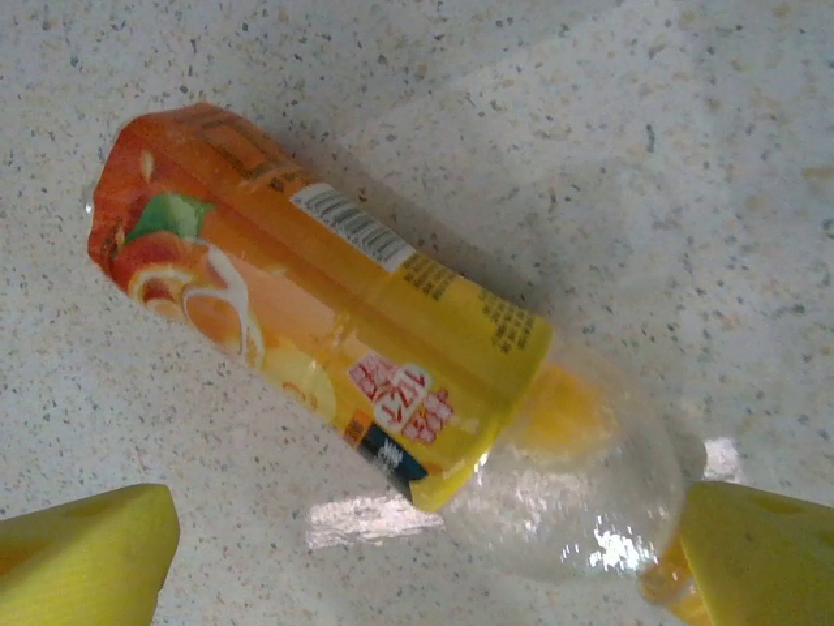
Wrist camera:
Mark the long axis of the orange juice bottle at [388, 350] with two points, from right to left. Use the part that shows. [659, 556] and [114, 140]
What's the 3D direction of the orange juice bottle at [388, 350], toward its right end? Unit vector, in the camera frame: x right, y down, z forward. [0.80, 0.60, -0.09]
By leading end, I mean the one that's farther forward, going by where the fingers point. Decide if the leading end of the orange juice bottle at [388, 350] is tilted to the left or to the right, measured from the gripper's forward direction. to the left
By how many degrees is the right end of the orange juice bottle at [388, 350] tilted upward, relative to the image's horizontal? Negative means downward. -37
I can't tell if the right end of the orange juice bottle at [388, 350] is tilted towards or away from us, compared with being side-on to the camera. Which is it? towards us
